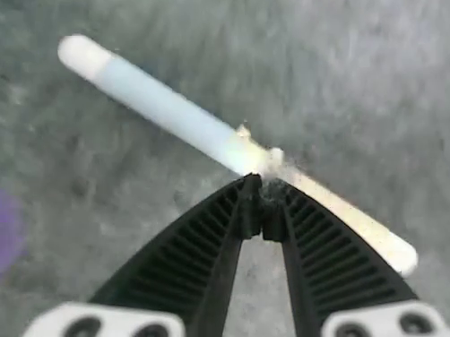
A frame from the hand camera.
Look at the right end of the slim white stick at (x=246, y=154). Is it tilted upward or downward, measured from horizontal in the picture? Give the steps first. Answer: Ends: right (x=421, y=255); left (x=58, y=45)
Result: Down.
